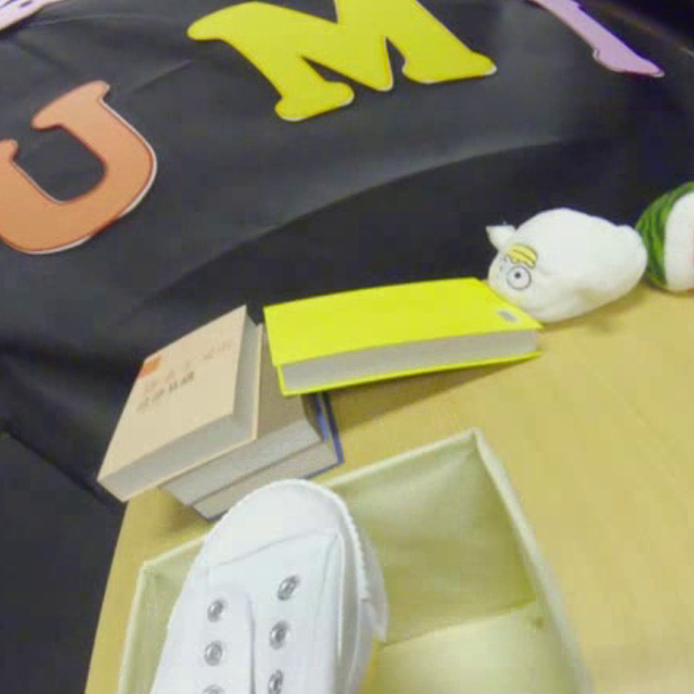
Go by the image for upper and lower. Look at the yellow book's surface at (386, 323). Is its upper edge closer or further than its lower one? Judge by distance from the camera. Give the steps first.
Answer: Normal (right, down, forward): x=-0.08, y=-0.88, z=-0.46
Result: Further
